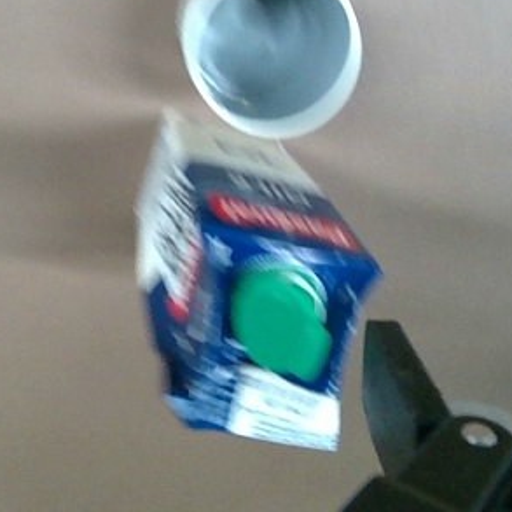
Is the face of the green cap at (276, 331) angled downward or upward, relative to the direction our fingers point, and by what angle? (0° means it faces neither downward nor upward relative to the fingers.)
6 degrees up
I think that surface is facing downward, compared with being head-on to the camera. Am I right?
yep
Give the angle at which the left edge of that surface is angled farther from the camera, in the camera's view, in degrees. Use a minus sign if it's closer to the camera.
-4
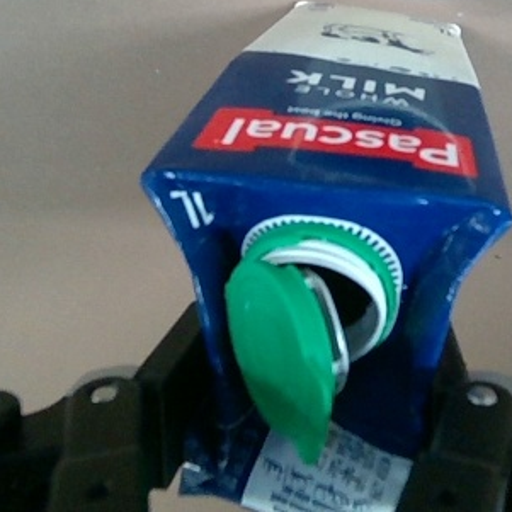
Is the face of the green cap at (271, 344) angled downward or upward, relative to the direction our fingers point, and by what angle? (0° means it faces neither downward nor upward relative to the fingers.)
12 degrees down
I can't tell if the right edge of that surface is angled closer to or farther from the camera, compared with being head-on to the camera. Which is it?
closer
